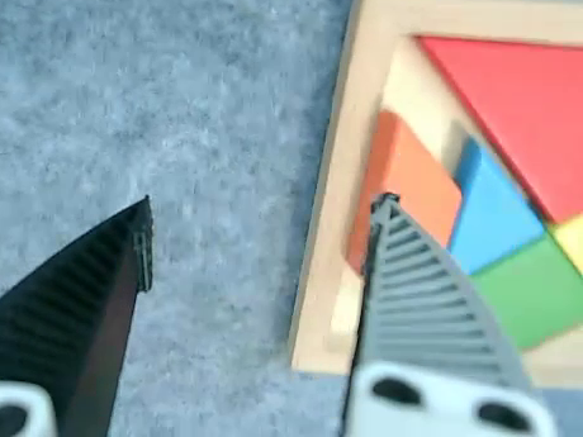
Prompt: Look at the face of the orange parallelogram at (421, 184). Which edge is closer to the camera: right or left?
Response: the left edge

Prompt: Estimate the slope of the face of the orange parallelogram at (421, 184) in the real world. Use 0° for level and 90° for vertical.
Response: 10 deg

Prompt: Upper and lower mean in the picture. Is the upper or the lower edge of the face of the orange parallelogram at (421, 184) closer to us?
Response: the upper edge

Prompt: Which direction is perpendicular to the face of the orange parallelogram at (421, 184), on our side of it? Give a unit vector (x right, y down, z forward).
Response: (0.30, 0.50, -0.81)

